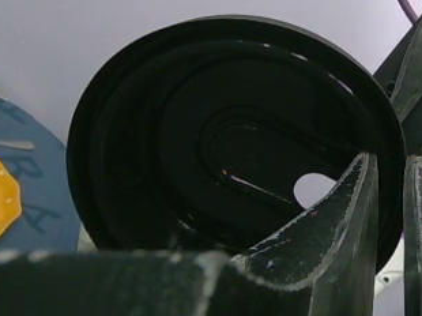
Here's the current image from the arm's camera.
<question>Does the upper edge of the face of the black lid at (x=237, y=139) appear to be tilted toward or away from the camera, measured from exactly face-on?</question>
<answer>Toward the camera.</answer>
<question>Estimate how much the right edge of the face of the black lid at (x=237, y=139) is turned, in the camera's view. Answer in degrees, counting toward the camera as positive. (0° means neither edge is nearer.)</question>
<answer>19</answer>
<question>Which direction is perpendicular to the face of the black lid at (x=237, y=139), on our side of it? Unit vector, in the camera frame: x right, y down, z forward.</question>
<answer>(-0.33, 0.43, -0.84)</answer>
